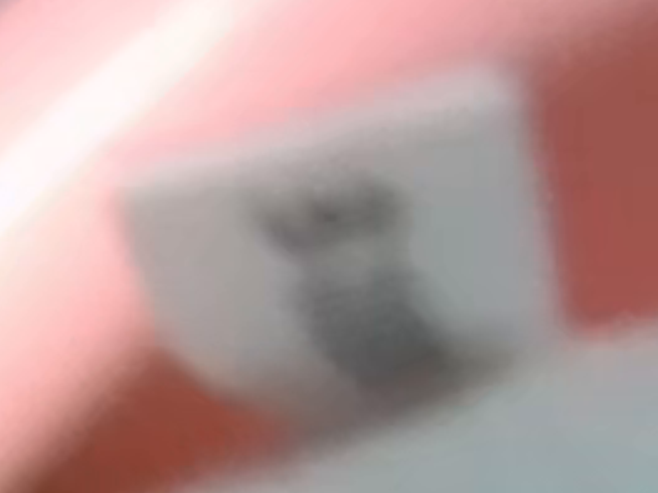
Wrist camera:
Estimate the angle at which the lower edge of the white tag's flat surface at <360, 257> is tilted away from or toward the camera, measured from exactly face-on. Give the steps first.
Normal (right, down, forward): (0.16, 0.26, -0.95)
Result: Away by 16°
